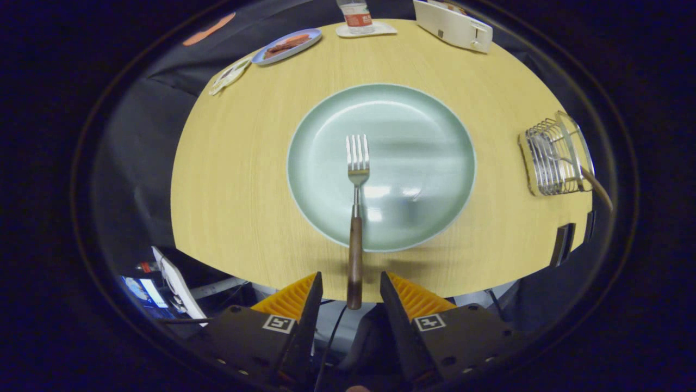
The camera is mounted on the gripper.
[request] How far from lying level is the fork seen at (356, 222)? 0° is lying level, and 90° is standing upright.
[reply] 16 degrees
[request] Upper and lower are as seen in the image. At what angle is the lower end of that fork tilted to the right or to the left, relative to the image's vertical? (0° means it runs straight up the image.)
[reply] Left by 1 degree
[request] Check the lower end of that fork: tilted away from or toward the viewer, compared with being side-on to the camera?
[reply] Toward
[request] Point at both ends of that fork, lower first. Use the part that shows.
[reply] (354, 309) and (358, 134)
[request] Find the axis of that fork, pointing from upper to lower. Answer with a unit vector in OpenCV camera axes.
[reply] [-0.04, 0.94, -0.35]
